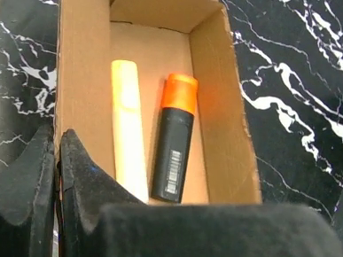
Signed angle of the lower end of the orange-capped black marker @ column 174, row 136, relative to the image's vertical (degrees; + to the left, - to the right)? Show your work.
Ends: lower column 166, row 200; upper column 182, row 74
Result: 7
